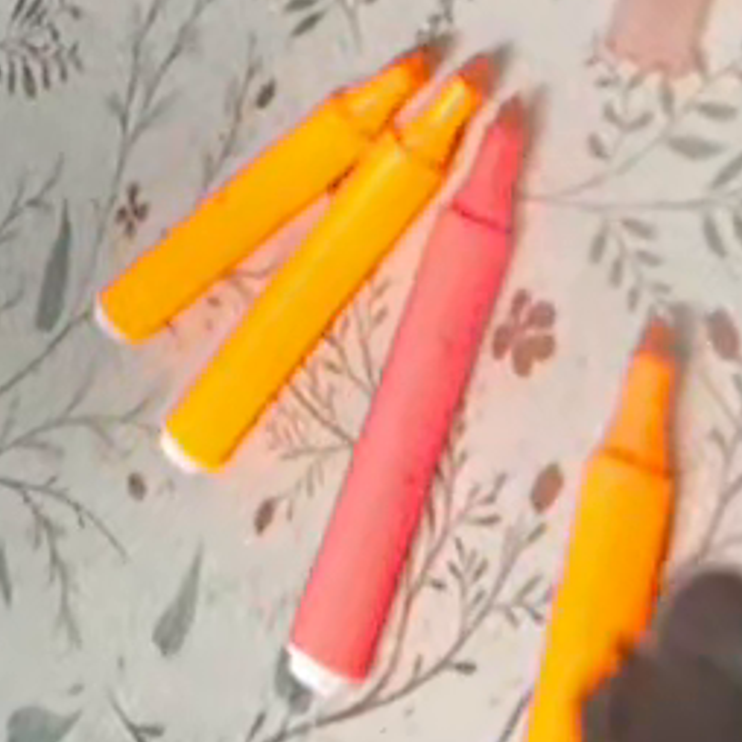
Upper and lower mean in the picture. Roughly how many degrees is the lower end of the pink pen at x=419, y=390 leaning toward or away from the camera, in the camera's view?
away from the camera by 6°
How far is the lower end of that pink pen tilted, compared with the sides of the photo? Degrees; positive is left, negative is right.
19
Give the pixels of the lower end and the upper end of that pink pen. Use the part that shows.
x=315, y=695 and x=517, y=101
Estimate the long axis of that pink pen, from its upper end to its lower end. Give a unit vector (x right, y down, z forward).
x=-0.39, y=0.92, z=0.10
